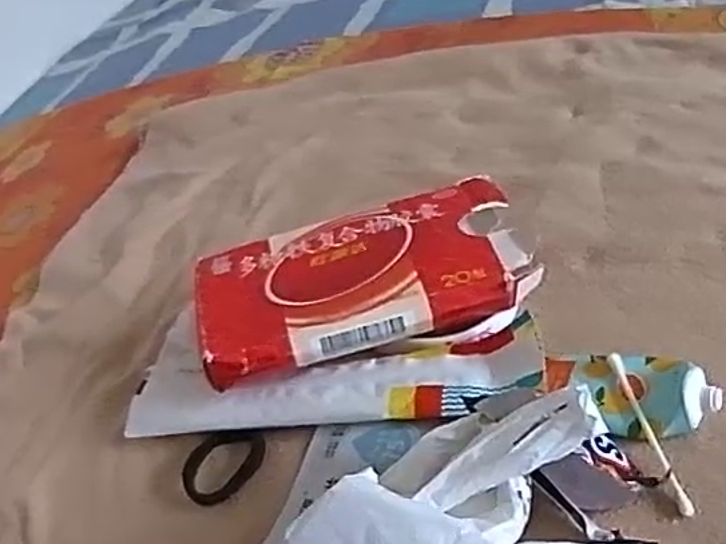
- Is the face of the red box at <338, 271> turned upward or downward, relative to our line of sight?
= Up.
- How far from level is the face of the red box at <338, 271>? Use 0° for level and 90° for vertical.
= 7 degrees.
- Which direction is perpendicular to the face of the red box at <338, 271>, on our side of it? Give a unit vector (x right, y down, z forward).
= [-0.19, -0.76, -0.63]
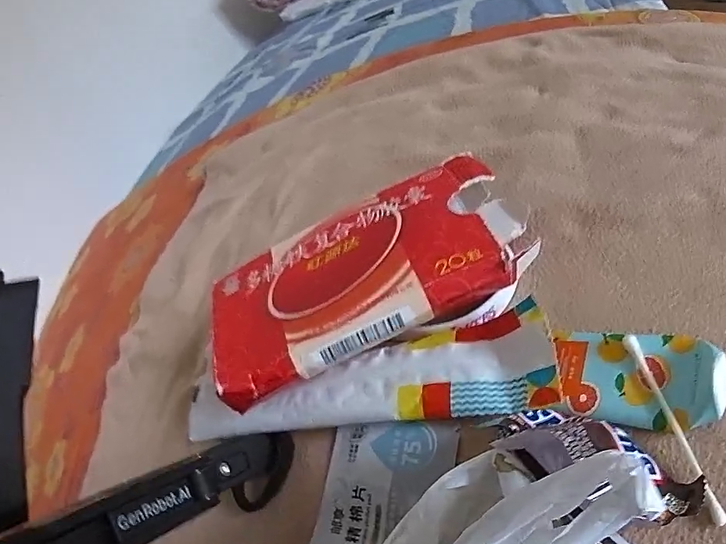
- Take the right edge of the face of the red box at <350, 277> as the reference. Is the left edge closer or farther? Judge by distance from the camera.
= Farther.
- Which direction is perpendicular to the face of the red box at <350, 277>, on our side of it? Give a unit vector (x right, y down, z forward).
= [-0.38, -0.63, -0.68]
